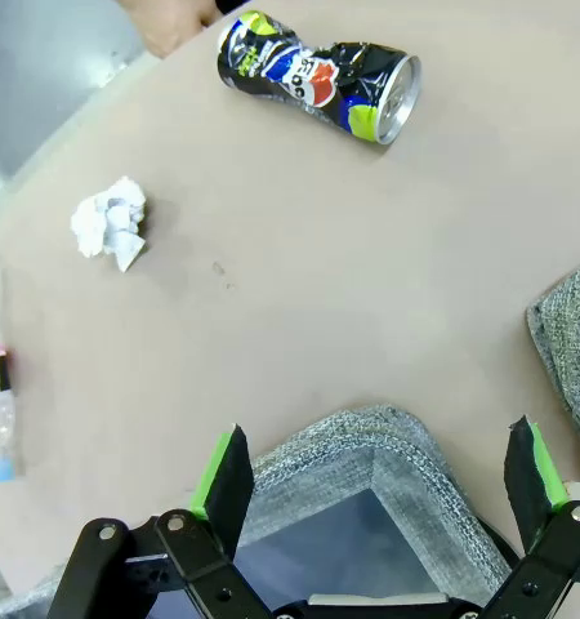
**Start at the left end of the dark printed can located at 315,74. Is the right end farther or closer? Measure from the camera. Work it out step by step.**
Ends: right 410,112; left 218,42
Axis, left to right (right, down, forward): (0.79, 0.51, -0.34)
Result: Closer

